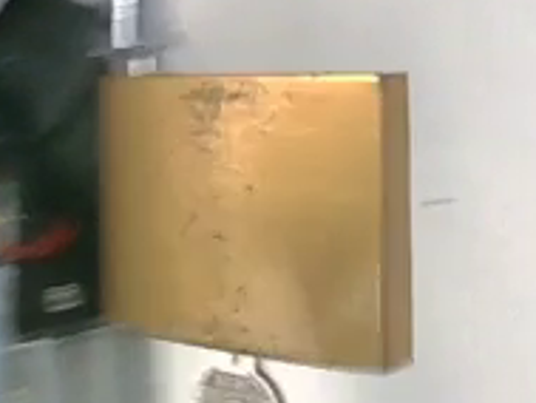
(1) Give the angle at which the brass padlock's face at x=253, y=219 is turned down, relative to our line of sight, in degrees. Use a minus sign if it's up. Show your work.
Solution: Normal (right, down, forward): (-0.33, 0.16, -0.93)
Result: 11
